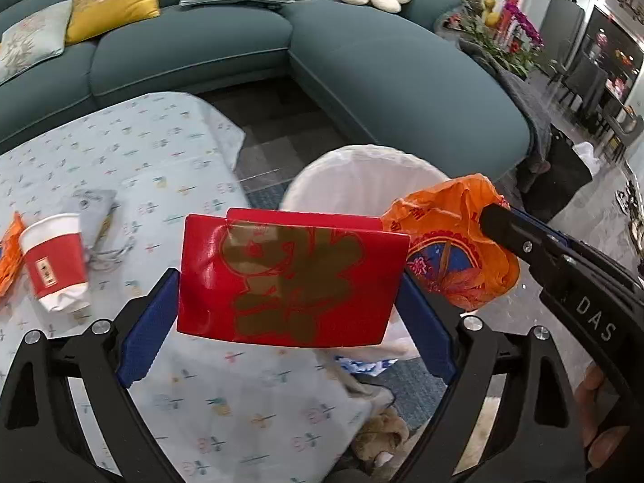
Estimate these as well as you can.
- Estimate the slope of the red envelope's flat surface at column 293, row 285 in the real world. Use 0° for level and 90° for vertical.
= 42°
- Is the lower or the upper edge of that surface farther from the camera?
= the lower edge
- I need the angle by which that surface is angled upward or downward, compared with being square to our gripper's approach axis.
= 12° upward
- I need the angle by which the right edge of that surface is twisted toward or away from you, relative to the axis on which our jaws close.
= 2° toward me
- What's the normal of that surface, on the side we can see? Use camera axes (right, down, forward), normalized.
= [0.11, 0.24, -0.97]
